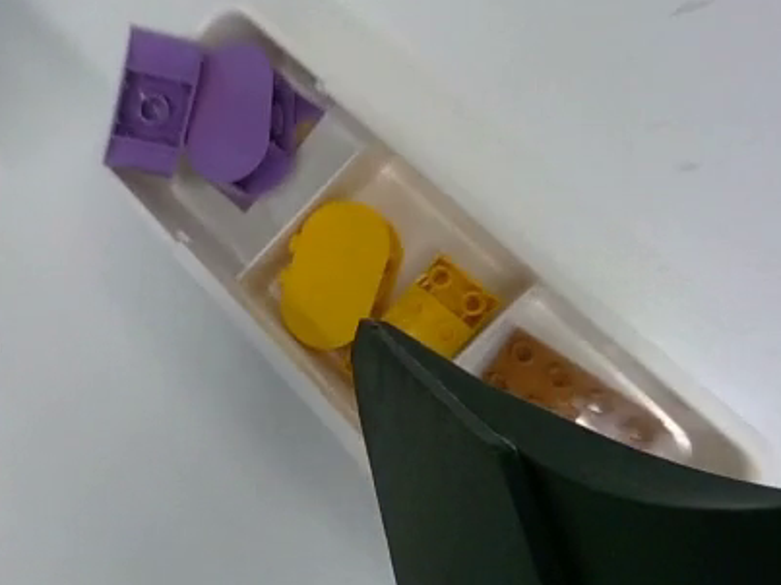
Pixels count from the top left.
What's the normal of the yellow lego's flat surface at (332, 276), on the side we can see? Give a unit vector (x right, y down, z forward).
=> [-0.02, -0.13, -0.99]
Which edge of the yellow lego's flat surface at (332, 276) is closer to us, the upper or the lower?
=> The lower edge.
